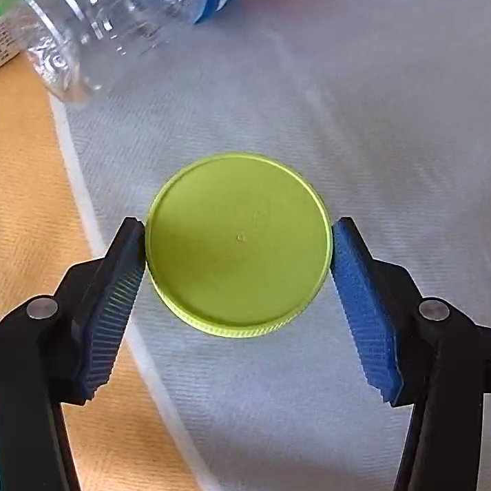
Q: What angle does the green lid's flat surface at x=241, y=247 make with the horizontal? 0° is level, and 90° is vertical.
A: 3°
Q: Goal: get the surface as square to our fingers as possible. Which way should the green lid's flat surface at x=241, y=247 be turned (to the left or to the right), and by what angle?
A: turn it 4° left
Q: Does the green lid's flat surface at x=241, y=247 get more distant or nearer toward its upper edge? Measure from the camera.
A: more distant
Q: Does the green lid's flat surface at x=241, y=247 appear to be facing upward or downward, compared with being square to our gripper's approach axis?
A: up
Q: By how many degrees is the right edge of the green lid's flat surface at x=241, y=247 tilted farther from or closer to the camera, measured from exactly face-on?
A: 5° farther
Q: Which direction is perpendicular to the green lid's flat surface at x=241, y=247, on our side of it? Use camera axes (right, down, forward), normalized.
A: (0.09, -0.24, -0.97)
